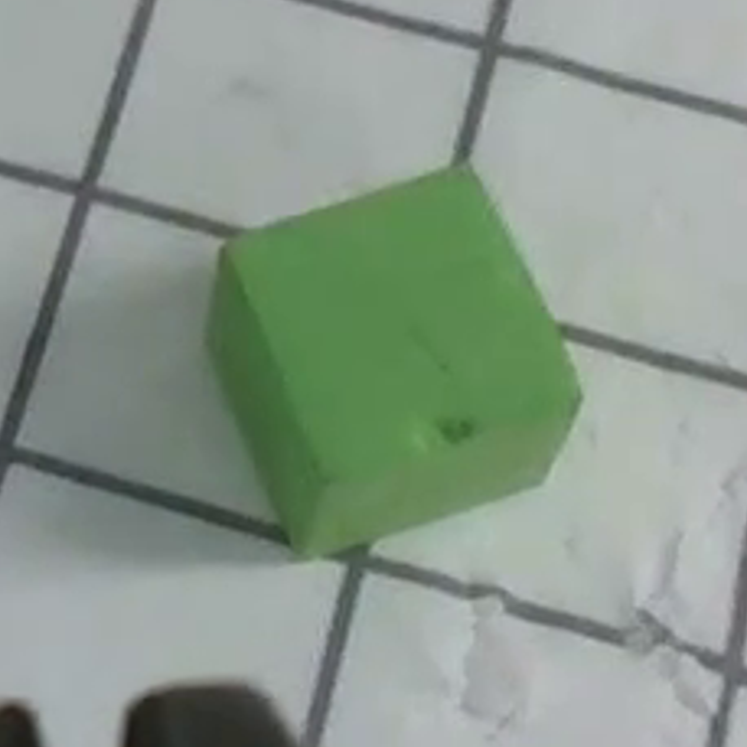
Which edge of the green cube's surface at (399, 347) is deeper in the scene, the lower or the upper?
upper
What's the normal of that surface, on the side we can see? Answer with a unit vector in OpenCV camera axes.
[0.12, -0.35, -0.93]
